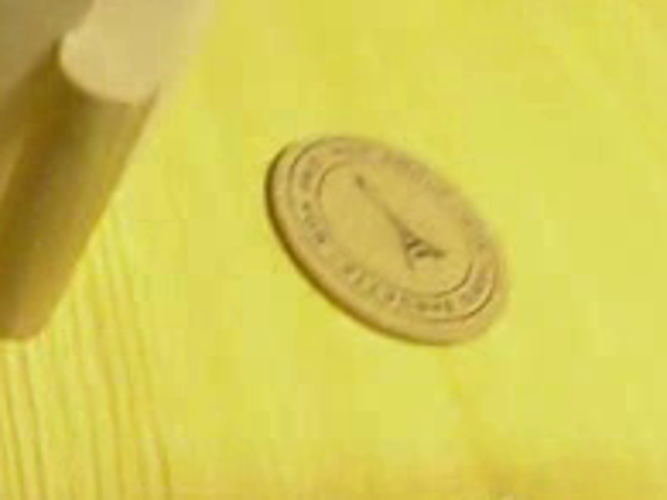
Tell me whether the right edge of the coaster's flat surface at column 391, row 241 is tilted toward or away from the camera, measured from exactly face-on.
away
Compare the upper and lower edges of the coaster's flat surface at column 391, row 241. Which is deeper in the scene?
upper
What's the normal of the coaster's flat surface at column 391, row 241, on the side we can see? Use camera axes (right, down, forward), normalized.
(0.50, -0.57, -0.65)
